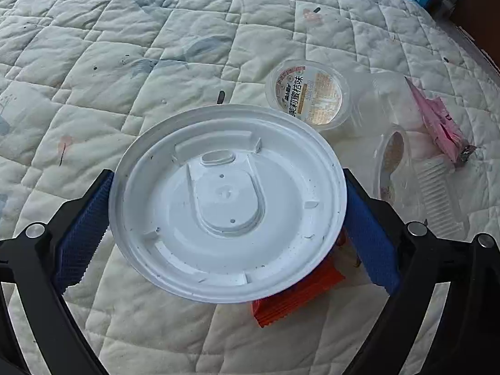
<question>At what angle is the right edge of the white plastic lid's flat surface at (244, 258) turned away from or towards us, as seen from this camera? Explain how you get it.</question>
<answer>Normal (right, down, forward): x=0.01, y=-0.36, z=-0.93
Result: 0°</answer>
